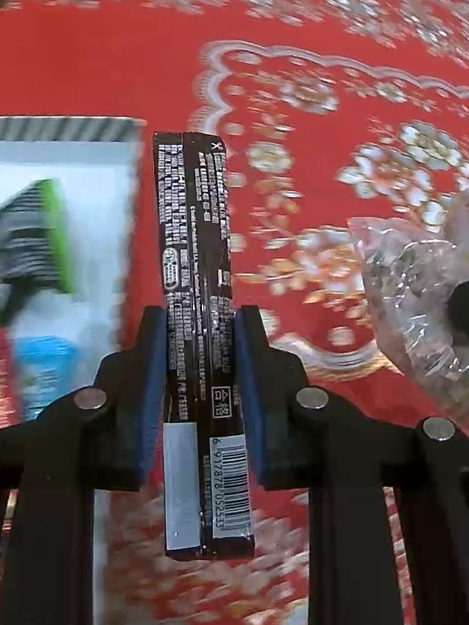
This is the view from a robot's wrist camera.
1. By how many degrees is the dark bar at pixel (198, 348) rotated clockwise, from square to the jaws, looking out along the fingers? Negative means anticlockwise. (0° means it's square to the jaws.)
-4
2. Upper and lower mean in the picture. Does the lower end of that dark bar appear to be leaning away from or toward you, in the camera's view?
Toward
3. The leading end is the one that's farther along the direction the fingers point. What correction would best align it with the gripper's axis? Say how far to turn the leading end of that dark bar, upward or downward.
Turn it 46° down
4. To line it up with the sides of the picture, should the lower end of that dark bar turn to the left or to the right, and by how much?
Turn it 3° left
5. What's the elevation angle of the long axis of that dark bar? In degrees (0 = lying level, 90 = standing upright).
7°
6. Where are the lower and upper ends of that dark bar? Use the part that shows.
(210, 560) and (187, 130)
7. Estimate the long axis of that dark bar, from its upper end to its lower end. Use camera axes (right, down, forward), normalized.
x=0.08, y=0.97, z=-0.25
